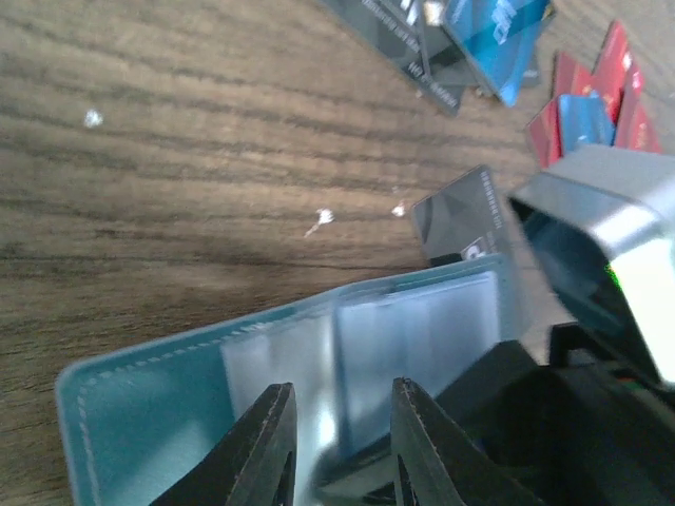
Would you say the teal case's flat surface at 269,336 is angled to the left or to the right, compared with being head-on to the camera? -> right
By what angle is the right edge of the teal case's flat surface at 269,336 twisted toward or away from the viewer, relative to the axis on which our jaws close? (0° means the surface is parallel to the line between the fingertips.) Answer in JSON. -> {"direction": "away", "degrees": 33}
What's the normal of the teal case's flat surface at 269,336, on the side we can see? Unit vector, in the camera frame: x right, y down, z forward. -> [0.53, 0.01, -0.85]
